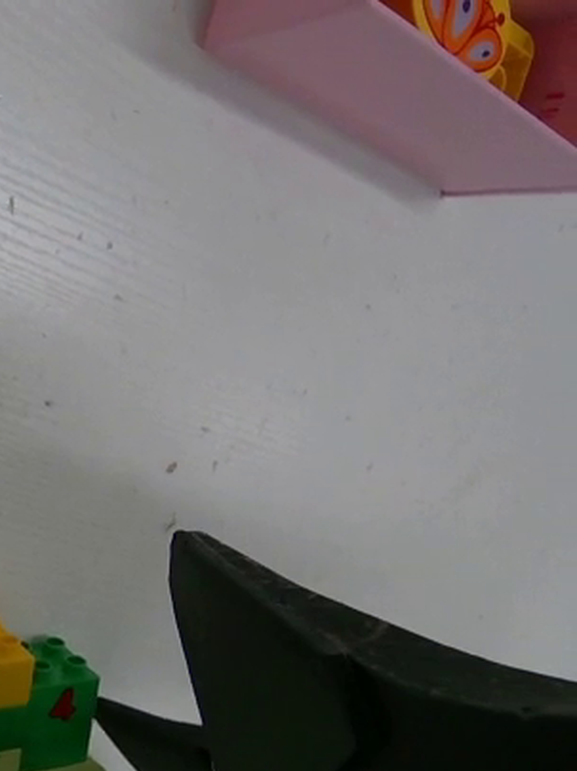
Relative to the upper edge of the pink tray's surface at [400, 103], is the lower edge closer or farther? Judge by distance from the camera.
Farther.
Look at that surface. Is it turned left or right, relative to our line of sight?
Left.
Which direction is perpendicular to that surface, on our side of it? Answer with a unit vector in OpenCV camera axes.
x=-0.30, y=0.95, z=-0.02
